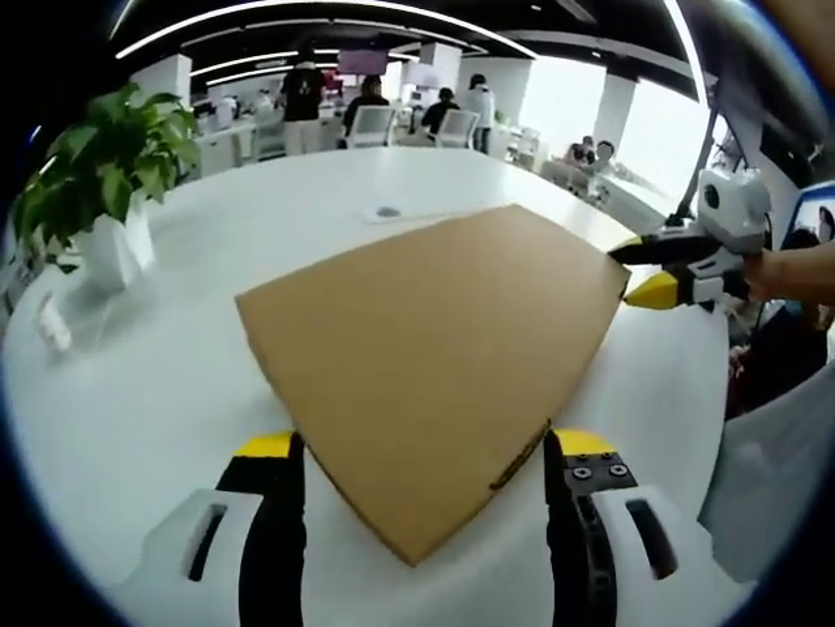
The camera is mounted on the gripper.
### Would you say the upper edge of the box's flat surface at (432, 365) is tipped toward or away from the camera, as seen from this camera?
away

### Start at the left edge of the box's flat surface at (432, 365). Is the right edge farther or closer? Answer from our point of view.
farther

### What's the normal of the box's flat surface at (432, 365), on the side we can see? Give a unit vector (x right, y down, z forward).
(0.12, -0.68, -0.72)

